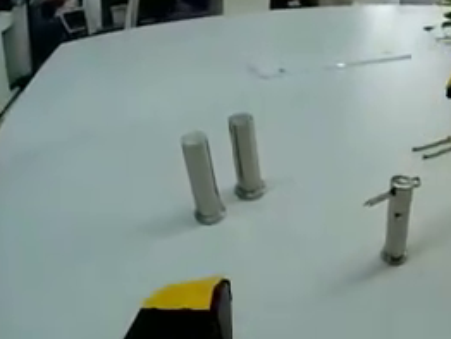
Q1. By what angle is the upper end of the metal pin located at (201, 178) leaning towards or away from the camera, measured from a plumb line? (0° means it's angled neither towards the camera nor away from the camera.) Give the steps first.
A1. Ends: upper (193, 131); lower (213, 224)
Axis, lower to upper (right, down, forward): x=-0.14, y=-0.84, z=-0.52
Up: x=-0.14, y=-0.84, z=-0.53
Result: 1° away.

